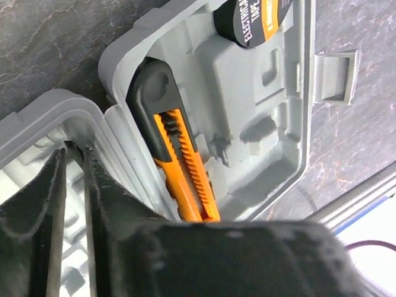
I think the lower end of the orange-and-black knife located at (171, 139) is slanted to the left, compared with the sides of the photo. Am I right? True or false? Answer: false
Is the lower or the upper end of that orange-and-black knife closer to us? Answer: upper
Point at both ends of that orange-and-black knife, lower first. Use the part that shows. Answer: (206, 224) and (139, 61)
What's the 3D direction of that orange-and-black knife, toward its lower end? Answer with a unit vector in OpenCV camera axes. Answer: x=0.18, y=0.60, z=0.78
